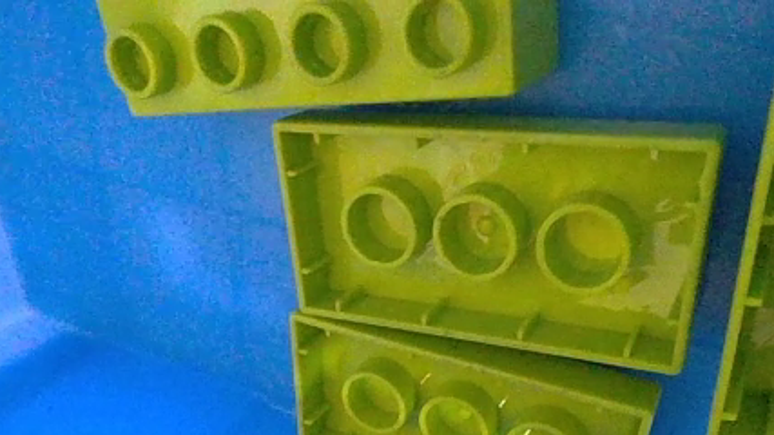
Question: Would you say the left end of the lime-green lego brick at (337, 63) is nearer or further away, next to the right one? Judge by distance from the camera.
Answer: Further away

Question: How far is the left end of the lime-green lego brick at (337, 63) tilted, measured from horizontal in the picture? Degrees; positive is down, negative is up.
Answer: 3

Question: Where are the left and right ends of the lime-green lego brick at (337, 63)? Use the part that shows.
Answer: (109, 77) and (557, 51)

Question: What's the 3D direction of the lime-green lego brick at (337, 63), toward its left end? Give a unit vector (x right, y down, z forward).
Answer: x=-0.91, y=-0.02, z=0.41

